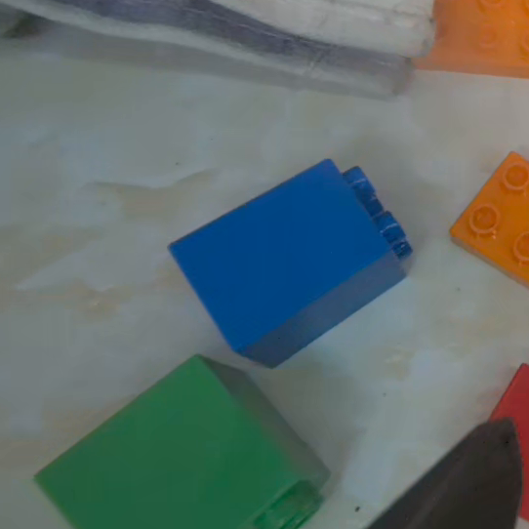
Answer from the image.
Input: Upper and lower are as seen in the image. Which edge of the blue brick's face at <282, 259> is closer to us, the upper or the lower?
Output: Lower.
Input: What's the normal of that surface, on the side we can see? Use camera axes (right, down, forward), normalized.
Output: (-0.25, -0.24, -0.94)
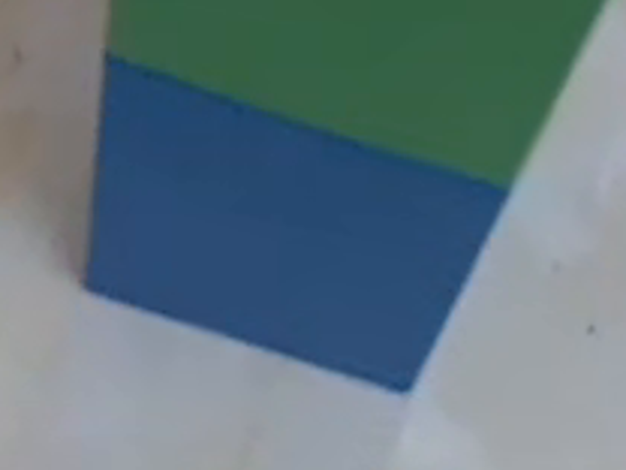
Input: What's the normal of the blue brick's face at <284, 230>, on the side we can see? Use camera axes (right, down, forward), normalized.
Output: (-0.25, 0.86, -0.44)
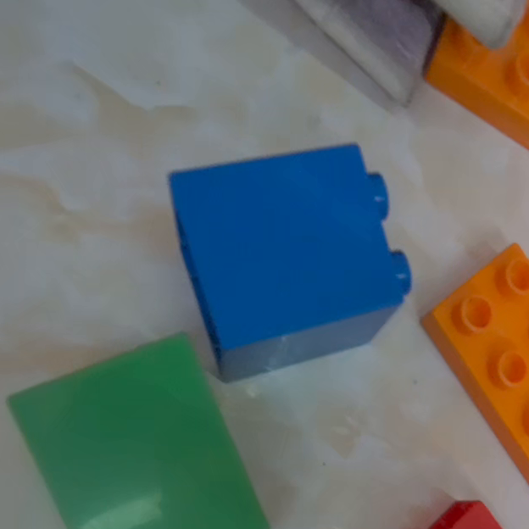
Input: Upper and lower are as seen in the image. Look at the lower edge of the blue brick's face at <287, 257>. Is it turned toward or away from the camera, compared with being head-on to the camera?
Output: Toward.
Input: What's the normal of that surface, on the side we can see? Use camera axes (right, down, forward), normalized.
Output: (0.08, -0.34, -0.94)
